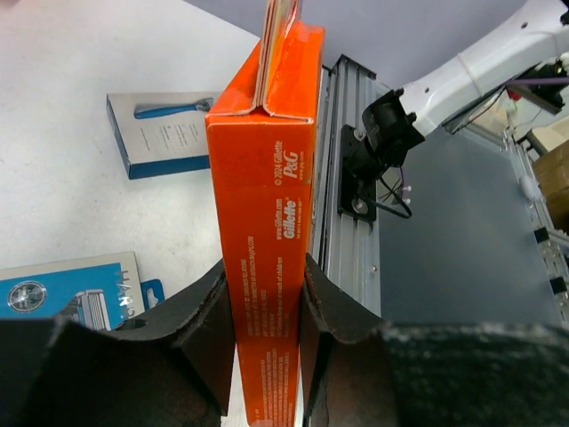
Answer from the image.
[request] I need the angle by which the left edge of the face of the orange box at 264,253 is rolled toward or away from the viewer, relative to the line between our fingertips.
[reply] 2° away
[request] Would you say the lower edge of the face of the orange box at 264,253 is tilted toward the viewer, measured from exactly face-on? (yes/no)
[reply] no
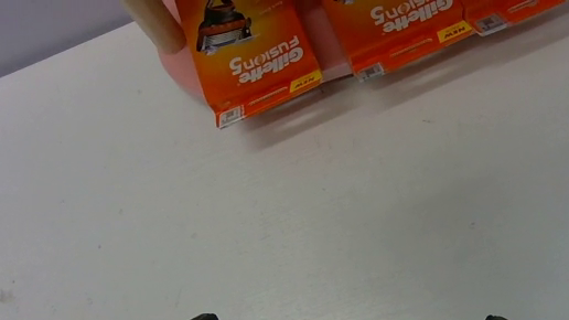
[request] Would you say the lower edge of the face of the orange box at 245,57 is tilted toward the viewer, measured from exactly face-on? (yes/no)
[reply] yes
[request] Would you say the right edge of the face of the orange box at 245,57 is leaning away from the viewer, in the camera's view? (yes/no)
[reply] no
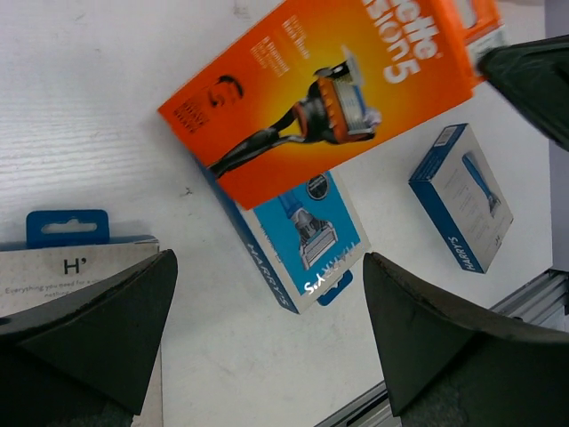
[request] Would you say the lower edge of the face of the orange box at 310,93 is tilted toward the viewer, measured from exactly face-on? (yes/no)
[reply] no
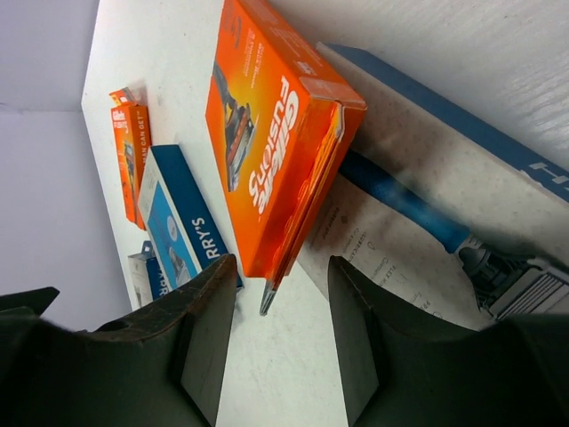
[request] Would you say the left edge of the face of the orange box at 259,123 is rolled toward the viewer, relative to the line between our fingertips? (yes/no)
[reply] no
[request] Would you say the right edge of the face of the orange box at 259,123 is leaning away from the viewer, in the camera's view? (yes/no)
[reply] no
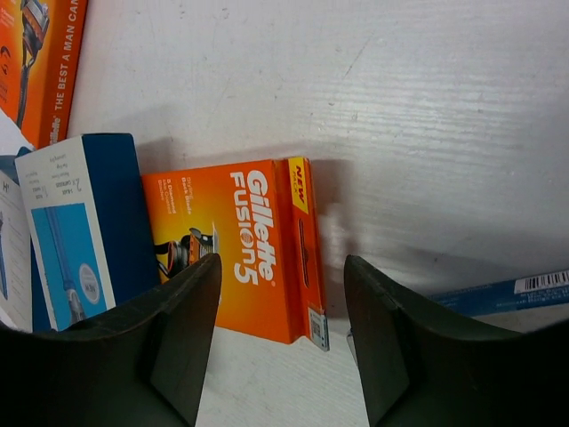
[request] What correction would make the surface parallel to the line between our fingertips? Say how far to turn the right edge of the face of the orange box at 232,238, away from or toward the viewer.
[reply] turn it 35° away from the viewer
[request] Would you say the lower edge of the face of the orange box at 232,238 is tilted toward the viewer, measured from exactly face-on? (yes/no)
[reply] no
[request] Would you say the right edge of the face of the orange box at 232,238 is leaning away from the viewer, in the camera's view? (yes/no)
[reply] no
